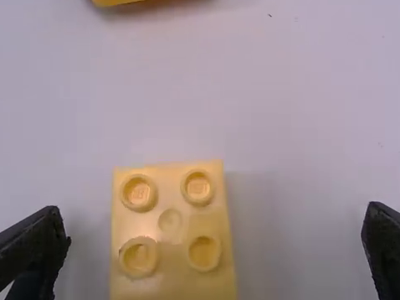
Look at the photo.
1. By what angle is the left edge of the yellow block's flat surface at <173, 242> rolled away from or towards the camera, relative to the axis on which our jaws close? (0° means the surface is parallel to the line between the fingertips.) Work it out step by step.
Normal (right, down, forward): [0.06, -0.25, -0.97]
Line between the fingertips: [1.00, -0.01, -0.05]
Result: 6 degrees towards the camera
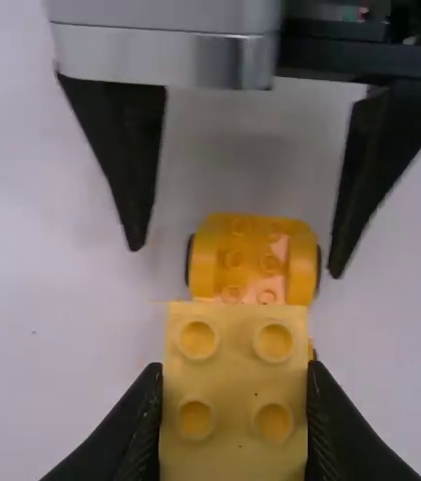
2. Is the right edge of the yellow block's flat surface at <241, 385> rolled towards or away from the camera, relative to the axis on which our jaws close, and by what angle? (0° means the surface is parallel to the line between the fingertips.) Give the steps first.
Normal (right, down, forward): [-0.06, -0.18, -0.98]
Line between the fingertips: [1.00, -0.01, -0.04]
Result: 1 degree towards the camera
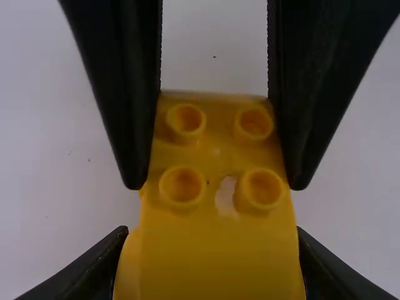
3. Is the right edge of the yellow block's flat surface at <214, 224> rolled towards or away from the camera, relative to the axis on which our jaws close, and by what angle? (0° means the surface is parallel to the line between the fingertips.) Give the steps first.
Normal (right, down, forward): [0.06, -0.24, -0.97]
Line between the fingertips: [1.00, -0.01, -0.03]
Result: 5 degrees away from the camera
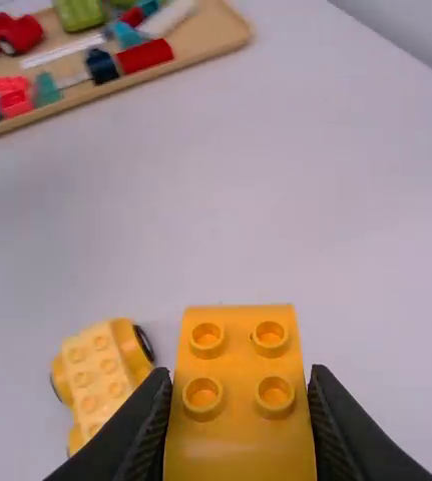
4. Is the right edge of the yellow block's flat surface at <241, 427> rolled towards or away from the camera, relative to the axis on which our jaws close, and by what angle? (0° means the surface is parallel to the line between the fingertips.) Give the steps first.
Normal (right, down, forward): [-0.05, -0.72, -0.70]
Line between the fingertips: [1.00, -0.01, -0.07]
Result: 0 degrees
